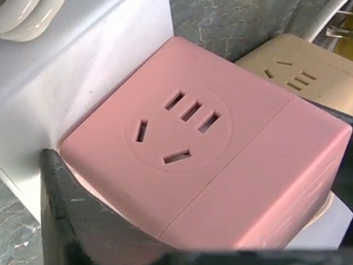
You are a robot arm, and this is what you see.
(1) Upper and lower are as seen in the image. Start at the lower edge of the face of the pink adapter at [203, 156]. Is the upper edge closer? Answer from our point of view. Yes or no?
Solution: No
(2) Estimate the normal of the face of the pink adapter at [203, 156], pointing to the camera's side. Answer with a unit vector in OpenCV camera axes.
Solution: [0.11, -0.42, -0.90]
